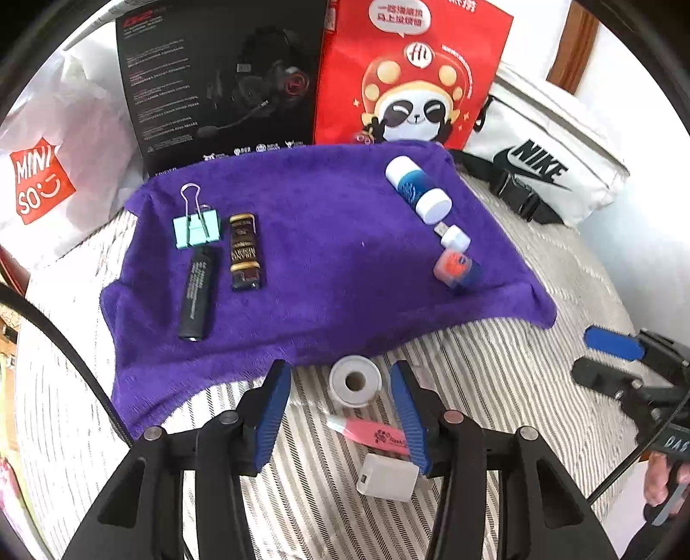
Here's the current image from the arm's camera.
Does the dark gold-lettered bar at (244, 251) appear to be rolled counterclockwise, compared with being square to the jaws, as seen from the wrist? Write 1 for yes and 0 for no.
1
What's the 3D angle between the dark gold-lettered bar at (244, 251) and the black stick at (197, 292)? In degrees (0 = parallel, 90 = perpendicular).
10°.
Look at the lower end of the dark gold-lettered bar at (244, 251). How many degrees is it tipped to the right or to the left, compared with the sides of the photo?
Right by 6°.
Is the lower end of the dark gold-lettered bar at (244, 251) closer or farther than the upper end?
Closer.
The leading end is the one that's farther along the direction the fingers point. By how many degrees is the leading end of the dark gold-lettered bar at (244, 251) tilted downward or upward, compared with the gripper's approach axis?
Up by 47°.
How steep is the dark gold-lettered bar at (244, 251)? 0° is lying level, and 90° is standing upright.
2°.
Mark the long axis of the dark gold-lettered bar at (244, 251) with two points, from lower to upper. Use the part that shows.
(249, 290) and (241, 213)
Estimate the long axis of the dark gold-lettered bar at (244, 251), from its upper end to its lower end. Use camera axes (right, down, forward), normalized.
x=0.29, y=0.82, z=-0.49
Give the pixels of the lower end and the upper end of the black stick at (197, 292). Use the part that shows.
(191, 341) and (206, 244)
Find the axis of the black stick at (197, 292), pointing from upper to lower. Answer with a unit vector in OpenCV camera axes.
x=0.13, y=0.85, z=-0.52
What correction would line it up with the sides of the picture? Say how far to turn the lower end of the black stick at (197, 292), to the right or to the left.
Turn it right by 9°.
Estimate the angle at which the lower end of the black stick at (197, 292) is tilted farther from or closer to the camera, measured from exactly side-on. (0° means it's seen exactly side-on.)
Closer by 29°.
